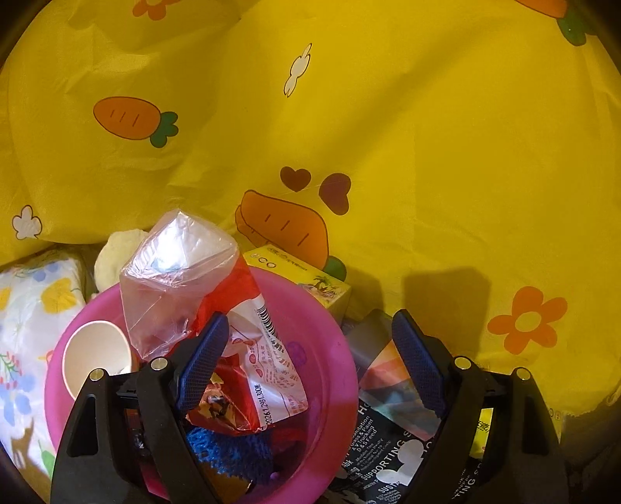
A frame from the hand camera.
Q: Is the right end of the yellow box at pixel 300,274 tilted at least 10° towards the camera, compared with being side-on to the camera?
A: Yes
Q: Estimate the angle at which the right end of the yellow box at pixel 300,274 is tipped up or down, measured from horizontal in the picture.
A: 30° down
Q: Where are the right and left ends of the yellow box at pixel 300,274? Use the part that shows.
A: 352,303 and 249,244
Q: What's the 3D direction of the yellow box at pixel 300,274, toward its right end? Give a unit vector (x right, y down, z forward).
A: (0.76, 0.38, -0.53)
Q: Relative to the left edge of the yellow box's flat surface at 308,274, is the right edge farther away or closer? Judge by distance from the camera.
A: Farther away
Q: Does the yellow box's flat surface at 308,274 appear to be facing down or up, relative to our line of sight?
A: Up
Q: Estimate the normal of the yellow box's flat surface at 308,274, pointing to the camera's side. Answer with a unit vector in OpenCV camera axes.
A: (0.13, -0.89, -0.44)
